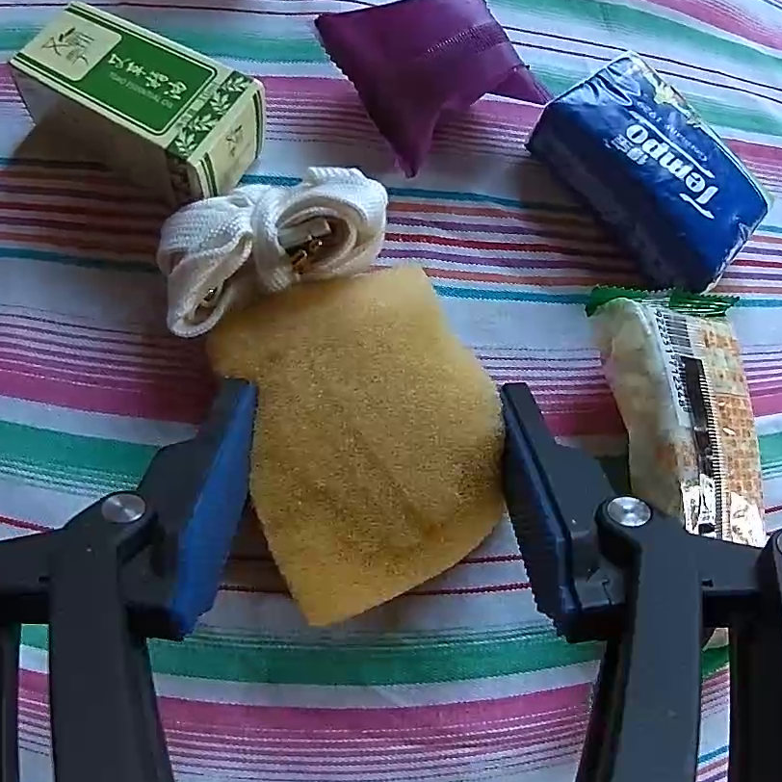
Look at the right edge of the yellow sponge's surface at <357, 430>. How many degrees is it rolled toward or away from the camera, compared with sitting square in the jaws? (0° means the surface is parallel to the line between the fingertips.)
5 deg toward the camera
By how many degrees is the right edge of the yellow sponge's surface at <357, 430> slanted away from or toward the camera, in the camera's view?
7 deg toward the camera
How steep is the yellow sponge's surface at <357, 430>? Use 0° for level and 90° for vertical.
14 deg
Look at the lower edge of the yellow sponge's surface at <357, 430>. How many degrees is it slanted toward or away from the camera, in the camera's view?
9 deg toward the camera
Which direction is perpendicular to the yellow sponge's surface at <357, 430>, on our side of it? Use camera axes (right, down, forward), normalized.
x=-0.06, y=-0.22, z=-0.97
